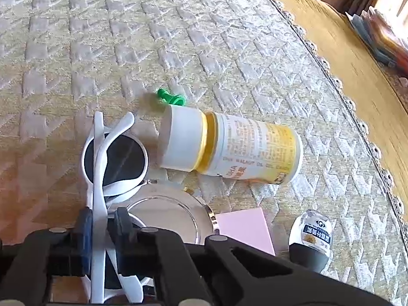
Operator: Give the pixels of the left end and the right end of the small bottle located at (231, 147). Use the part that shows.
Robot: (158, 136) and (302, 159)
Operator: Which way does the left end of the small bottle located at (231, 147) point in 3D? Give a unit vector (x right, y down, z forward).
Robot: [-0.95, -0.14, -0.27]
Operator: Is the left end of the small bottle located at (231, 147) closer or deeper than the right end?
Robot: Closer
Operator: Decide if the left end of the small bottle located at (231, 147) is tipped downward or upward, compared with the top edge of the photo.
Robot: Up
